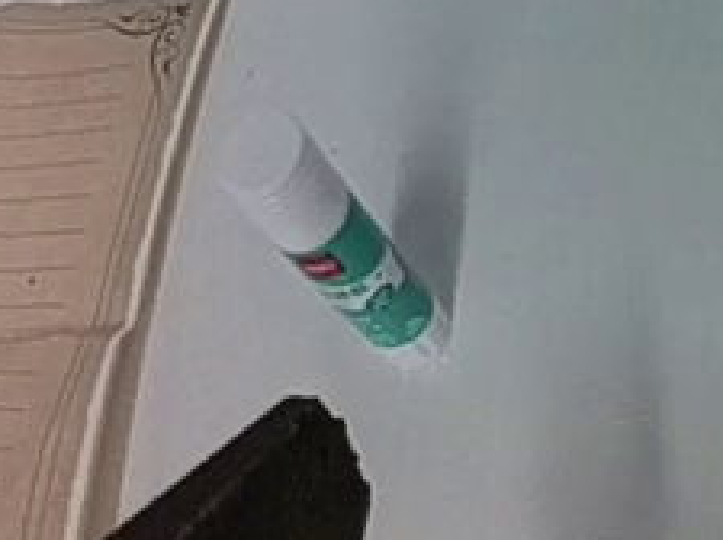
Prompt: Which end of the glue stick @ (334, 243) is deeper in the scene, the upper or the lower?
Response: Lower

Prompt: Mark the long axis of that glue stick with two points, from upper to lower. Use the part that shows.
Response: (234, 127) and (438, 354)

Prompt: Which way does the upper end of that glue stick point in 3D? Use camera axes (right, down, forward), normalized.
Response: (-0.42, -0.46, -0.78)

